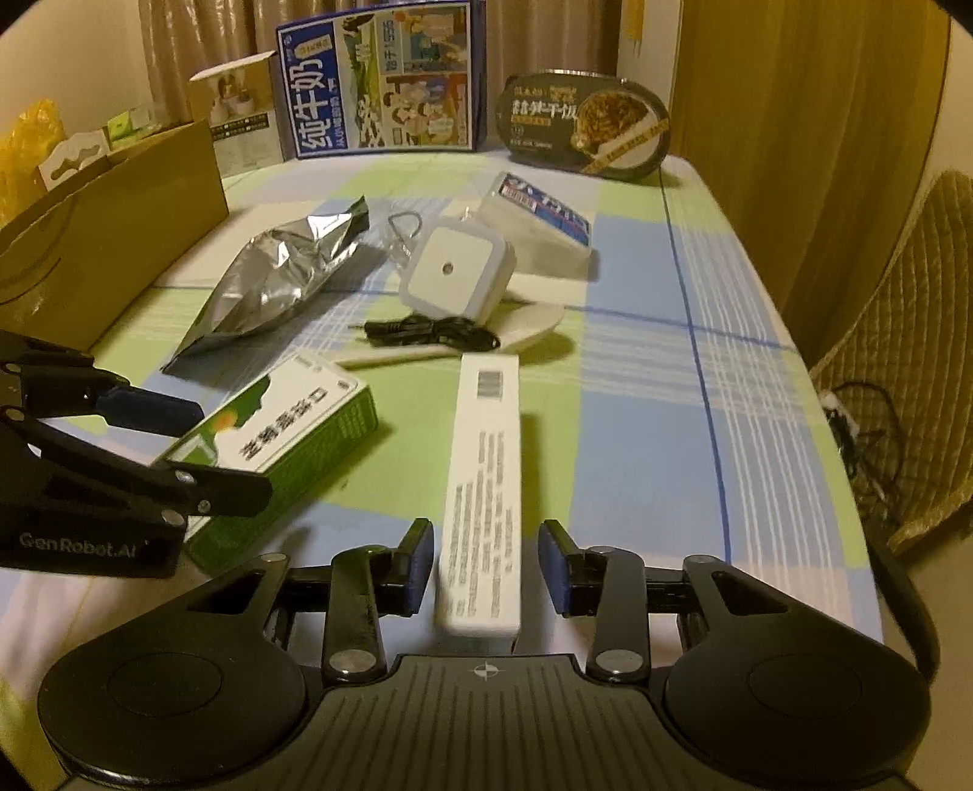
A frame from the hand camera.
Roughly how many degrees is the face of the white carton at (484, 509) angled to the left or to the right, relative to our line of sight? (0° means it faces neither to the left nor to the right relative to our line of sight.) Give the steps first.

Normal (right, down, forward): x=0.02, y=-0.71, z=-0.71
Result: Right by 1 degree.

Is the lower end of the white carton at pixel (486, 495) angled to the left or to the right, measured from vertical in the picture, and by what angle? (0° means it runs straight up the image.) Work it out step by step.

Ends: lower (476, 637); upper (495, 353)
Result: Left by 4 degrees.

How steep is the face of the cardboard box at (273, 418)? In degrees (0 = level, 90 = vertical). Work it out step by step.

Normal (right, down, forward): x=0.05, y=-0.70, z=-0.71
Up: x=0.00, y=-0.68, z=-0.73
Result: 3 degrees.

